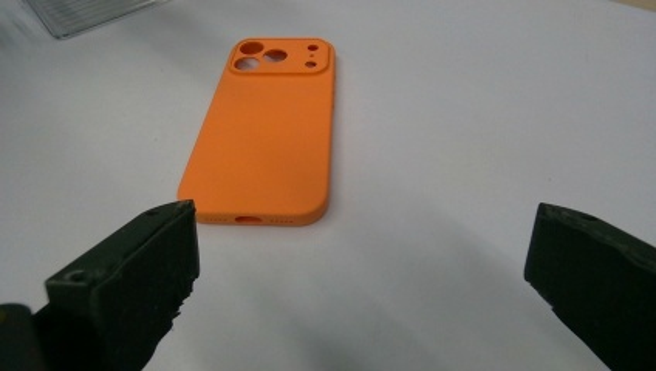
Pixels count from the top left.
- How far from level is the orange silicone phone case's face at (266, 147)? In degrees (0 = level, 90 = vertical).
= 1 degree.
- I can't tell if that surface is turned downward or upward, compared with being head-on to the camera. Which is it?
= Up.
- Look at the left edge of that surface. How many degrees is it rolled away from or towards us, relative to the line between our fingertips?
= Away by 2 degrees.
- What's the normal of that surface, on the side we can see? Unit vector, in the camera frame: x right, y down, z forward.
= [-0.03, -0.60, -0.80]
